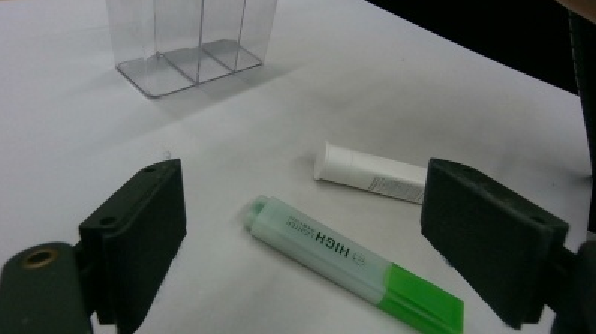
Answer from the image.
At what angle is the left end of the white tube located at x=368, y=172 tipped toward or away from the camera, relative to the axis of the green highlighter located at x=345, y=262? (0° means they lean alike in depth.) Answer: 19° toward
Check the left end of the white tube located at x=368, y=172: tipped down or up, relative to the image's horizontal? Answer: Up
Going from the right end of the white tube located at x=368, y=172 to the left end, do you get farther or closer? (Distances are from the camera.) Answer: Closer
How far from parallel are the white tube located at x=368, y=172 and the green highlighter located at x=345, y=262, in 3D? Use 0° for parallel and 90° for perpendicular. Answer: 23°
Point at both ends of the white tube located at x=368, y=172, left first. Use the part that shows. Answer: x=315, y=160 and x=426, y=186
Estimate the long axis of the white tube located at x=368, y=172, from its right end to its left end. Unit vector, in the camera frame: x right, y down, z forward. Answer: x=-0.96, y=-0.22, z=-0.18
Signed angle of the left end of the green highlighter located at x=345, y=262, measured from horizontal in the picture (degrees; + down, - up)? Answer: -30
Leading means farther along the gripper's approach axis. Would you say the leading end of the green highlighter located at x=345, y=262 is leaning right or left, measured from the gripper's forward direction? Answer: Left
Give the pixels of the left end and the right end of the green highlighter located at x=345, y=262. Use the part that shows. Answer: x=249, y=207 and x=463, y=328
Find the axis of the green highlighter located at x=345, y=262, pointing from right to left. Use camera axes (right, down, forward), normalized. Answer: x=-0.88, y=-0.46, z=0.14
